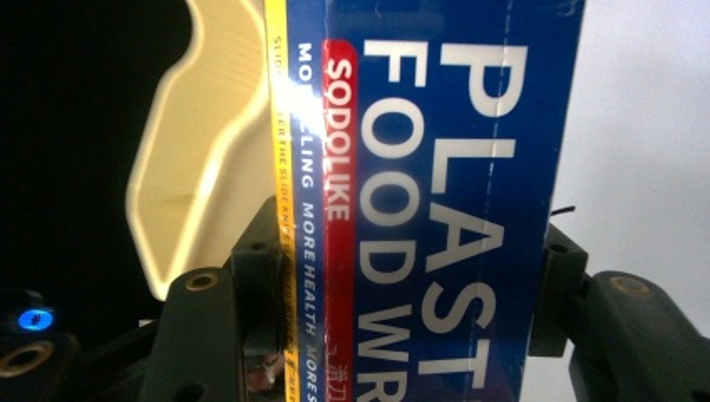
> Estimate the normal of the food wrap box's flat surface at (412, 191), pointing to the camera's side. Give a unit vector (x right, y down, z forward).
x=0.05, y=0.28, z=-0.96
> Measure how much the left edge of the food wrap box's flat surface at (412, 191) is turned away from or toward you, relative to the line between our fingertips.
toward by 2°
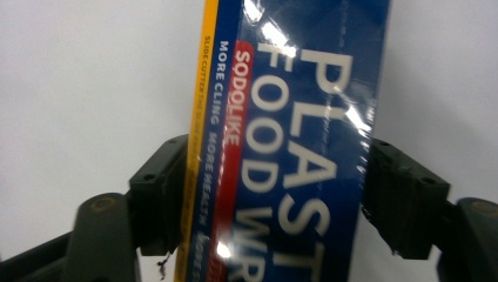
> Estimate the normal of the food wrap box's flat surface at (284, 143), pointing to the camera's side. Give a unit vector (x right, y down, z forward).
x=-0.14, y=0.03, z=-0.99
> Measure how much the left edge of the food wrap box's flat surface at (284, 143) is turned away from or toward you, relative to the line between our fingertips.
away by 9°
